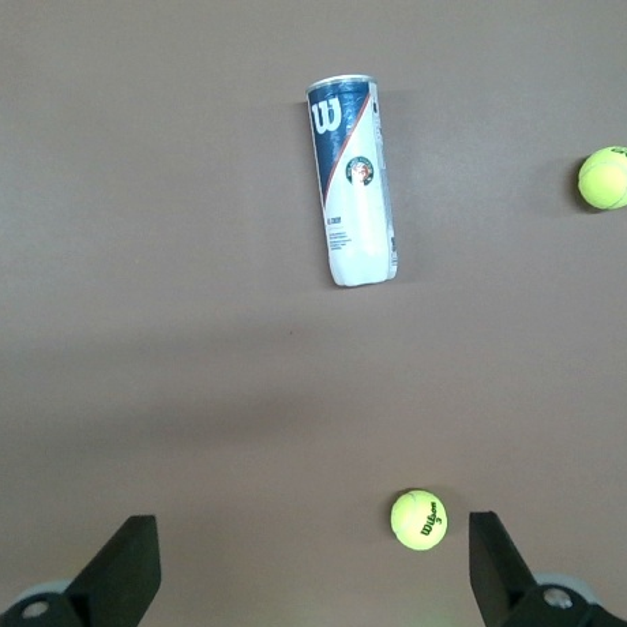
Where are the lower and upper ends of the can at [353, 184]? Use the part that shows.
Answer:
[363, 284] and [342, 75]
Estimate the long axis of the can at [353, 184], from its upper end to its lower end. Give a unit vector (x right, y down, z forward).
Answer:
x=0.12, y=0.98, z=0.14
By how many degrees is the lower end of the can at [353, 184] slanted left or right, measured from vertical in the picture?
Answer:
right by 6 deg
